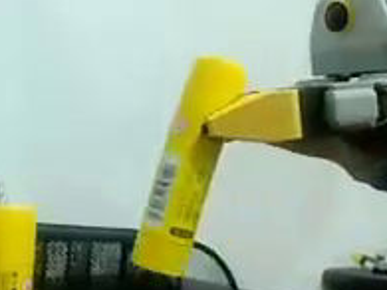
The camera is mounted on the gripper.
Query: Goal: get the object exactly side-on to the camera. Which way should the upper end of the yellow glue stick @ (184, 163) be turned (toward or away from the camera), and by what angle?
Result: turn it toward the camera by 2°
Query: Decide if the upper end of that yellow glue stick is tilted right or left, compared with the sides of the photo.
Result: right
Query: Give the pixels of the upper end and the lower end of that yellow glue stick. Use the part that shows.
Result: (214, 56) and (160, 273)
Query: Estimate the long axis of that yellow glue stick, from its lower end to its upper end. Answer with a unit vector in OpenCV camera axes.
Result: x=0.24, y=-0.97, z=0.08
